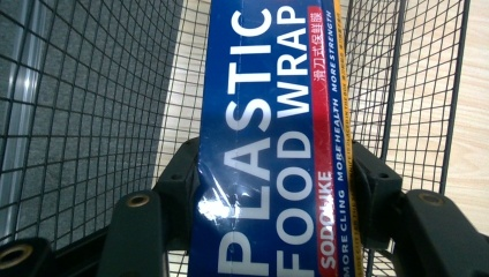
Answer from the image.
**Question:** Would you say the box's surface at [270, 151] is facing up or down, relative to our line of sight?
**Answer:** up

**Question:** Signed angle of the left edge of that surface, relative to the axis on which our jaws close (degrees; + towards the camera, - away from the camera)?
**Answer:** -5

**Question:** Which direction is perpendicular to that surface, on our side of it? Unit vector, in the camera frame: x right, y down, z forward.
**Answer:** (-0.09, -0.26, -0.96)

